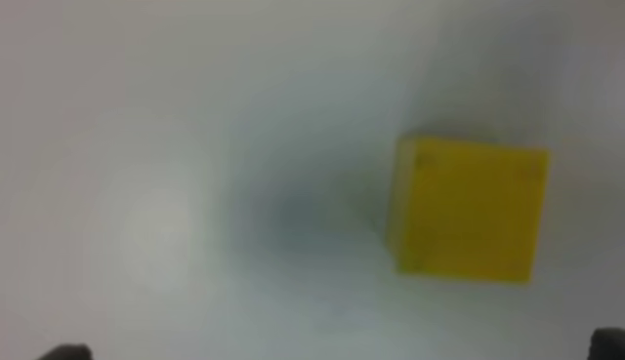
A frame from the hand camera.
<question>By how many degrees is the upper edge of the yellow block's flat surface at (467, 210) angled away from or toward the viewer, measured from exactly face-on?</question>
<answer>Toward by 5°.</answer>
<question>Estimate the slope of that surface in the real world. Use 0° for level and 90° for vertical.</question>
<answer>2°.</answer>
